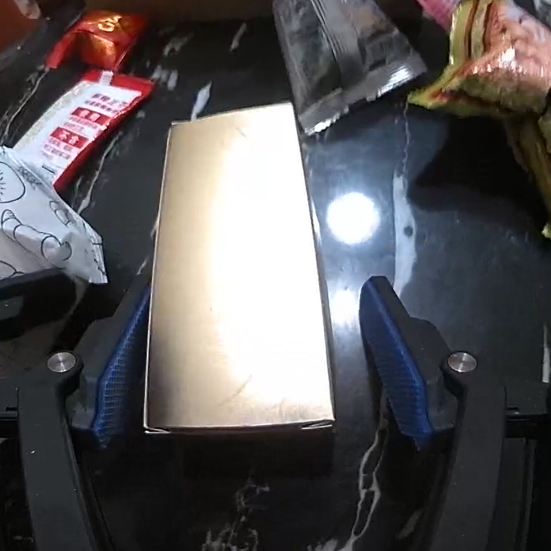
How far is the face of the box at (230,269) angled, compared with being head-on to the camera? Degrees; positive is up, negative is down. 25
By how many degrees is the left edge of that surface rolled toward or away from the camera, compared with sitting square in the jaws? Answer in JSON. {"direction": "away", "degrees": 11}
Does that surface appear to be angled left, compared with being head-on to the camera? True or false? true
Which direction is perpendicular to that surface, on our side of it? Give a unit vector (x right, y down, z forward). [-0.15, -0.40, -0.90]
